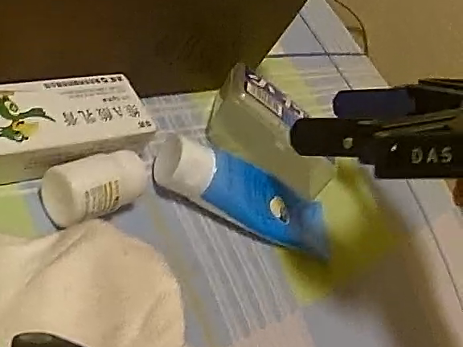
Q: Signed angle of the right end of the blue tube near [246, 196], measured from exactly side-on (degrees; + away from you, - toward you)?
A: 45
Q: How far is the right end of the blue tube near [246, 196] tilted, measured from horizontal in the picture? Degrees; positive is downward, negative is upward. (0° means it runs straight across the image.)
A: 27
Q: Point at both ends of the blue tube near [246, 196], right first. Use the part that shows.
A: [334, 243] and [154, 152]
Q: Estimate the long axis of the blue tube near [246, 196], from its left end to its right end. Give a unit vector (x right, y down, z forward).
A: (0.68, 0.32, 0.66)
